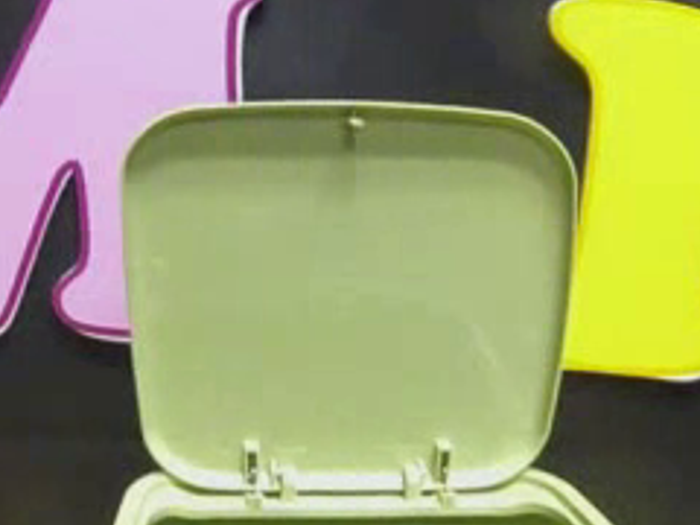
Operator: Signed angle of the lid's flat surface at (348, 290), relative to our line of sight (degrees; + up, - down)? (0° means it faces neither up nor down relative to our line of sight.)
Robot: -13
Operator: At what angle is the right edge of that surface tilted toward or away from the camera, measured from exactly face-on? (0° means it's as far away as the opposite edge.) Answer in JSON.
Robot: {"direction": "away", "degrees": 5}
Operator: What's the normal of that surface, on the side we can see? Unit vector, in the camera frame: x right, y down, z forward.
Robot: [0.09, 0.20, -0.98]
